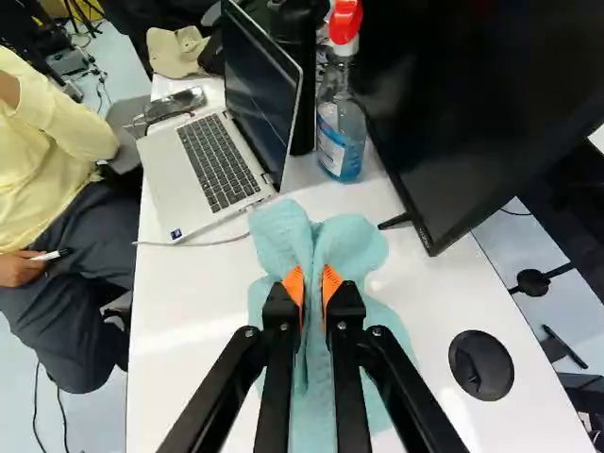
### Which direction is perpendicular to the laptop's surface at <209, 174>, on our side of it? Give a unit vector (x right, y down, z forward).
(-0.08, -0.46, -0.89)

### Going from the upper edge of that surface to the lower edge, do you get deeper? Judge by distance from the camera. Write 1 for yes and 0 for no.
0

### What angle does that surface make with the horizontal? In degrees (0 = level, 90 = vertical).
1 degree

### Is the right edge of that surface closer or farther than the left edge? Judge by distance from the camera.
Closer

